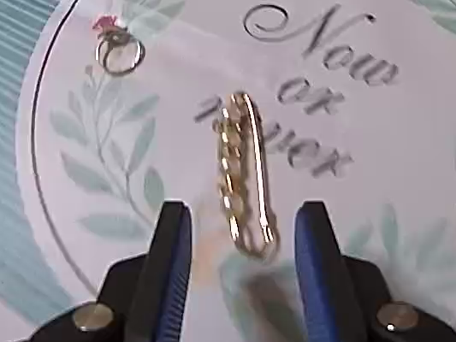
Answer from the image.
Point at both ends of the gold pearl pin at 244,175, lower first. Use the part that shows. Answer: 254,259 and 234,92
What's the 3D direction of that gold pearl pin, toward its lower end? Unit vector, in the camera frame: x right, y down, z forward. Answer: [0.10, 0.94, -0.32]
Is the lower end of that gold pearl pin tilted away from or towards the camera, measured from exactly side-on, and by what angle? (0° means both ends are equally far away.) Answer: 19 degrees towards
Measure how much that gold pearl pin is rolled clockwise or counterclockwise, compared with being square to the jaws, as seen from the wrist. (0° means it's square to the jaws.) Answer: 9 degrees counterclockwise
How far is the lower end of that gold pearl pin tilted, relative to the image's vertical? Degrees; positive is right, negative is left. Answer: 7
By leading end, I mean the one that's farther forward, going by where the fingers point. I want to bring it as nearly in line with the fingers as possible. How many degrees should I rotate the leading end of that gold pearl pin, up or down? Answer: turn it 46 degrees down
